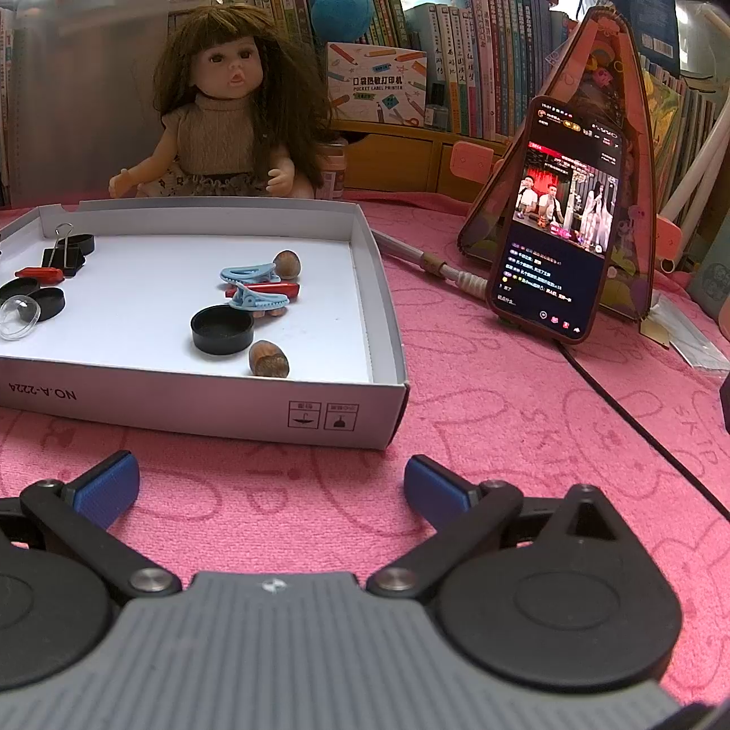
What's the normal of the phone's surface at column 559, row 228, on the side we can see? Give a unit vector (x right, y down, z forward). (-0.17, 0.09, -0.98)
